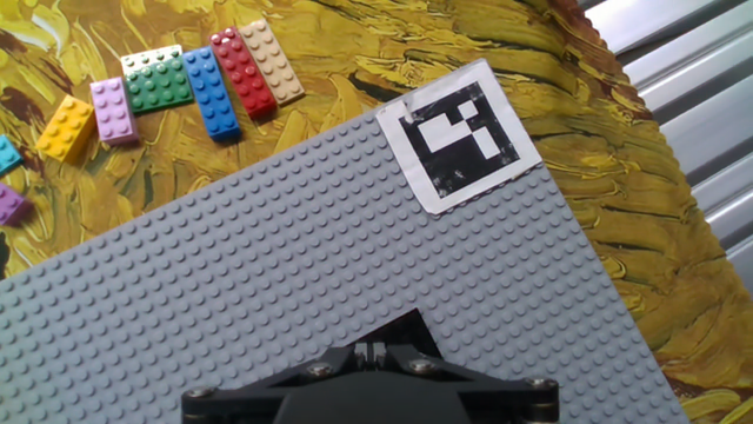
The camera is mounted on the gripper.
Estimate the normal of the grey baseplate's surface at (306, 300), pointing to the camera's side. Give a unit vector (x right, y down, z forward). (0.07, -0.17, -0.98)
